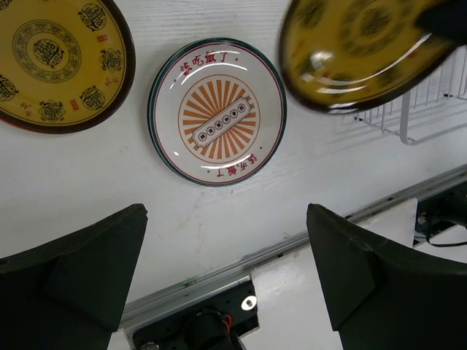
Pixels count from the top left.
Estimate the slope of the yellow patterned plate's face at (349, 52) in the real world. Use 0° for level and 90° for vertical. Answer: 29 deg
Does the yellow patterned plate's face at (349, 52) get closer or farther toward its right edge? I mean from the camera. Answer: Farther
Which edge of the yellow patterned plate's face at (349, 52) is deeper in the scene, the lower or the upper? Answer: Lower
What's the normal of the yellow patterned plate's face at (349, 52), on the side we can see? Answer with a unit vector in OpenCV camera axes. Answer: [0.16, 0.68, -0.72]
